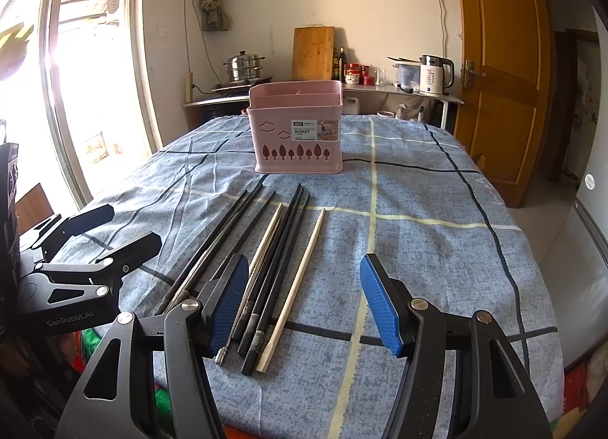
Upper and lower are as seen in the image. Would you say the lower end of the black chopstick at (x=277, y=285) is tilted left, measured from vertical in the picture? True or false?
true
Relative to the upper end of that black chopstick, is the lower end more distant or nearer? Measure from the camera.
nearer
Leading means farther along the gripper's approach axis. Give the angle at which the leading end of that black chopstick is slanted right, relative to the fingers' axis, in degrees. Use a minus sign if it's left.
12
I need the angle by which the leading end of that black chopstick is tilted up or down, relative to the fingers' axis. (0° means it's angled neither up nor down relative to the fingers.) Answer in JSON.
{"direction": "up", "degrees": 20}
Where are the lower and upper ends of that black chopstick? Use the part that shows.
(x=245, y=375) and (x=308, y=193)
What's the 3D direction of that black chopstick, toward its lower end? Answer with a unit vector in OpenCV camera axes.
[-0.20, 0.63, -0.75]
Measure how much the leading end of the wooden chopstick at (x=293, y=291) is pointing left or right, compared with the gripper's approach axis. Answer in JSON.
{"direction": "right", "degrees": 18}
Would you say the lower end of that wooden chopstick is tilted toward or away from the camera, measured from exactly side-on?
toward
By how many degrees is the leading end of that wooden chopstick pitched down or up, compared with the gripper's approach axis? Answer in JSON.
{"direction": "up", "degrees": 22}
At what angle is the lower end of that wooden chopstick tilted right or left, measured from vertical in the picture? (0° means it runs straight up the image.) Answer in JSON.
{"direction": "left", "degrees": 22}
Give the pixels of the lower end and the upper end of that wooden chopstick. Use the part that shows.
(x=260, y=372) and (x=324, y=208)
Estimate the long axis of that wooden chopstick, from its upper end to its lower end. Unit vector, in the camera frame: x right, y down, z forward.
[-0.28, 0.63, -0.72]
